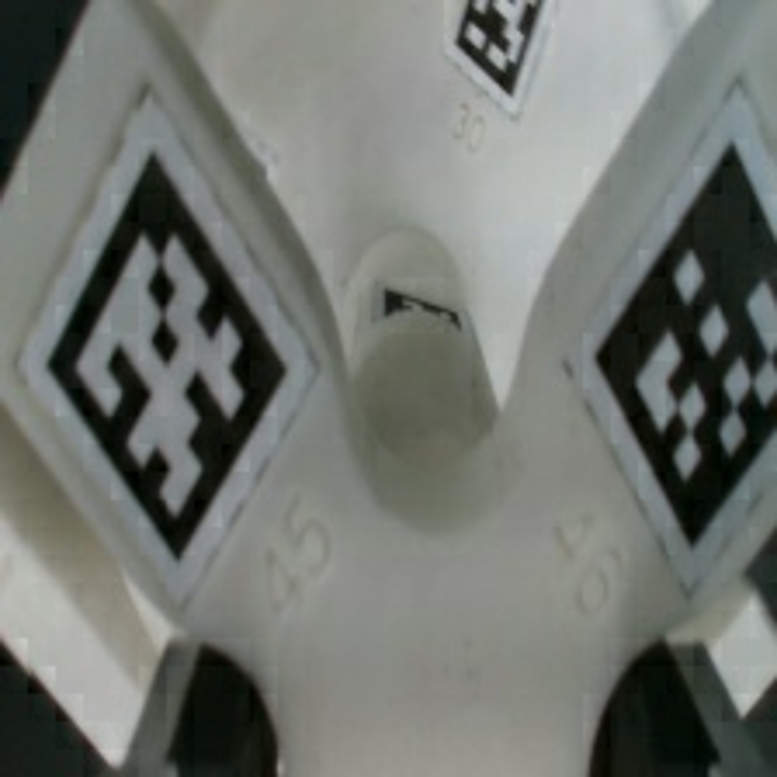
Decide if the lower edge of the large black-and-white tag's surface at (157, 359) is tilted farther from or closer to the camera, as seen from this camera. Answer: farther
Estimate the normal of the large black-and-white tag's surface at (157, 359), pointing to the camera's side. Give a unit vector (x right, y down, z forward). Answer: (0.04, 0.37, -0.93)
